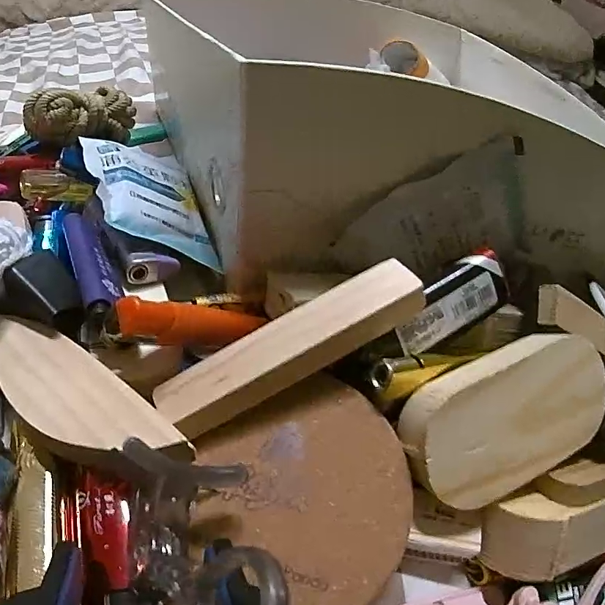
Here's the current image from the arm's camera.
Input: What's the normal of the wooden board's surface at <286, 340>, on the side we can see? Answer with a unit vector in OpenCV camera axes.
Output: x=-0.15, y=-0.59, z=-0.80
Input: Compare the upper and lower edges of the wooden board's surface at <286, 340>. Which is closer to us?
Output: lower
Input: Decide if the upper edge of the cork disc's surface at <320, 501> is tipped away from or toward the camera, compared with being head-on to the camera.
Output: away
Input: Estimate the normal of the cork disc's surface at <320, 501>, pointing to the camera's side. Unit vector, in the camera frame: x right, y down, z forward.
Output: x=0.02, y=-0.70, z=-0.71
